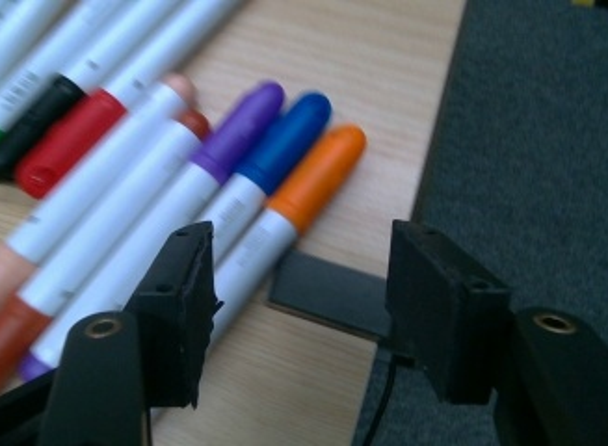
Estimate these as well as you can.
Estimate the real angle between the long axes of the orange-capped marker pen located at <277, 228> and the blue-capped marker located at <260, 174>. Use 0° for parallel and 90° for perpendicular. 1°
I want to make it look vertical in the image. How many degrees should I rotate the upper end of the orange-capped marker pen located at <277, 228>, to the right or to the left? Turn it 38° to the left
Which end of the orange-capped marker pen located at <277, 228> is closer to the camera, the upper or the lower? The lower end
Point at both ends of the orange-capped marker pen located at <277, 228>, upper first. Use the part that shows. <356, 126> and <198, 330>
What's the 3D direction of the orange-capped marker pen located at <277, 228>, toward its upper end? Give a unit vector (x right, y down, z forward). (0.56, -0.75, 0.35)
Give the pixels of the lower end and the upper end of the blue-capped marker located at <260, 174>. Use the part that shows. <199, 249> and <323, 96>
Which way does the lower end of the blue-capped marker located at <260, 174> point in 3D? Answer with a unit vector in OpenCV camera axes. (-0.55, 0.76, -0.34)
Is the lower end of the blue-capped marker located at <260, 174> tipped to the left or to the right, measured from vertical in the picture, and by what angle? 39° to the left
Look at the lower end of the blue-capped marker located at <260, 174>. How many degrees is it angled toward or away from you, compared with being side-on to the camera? 23° toward me
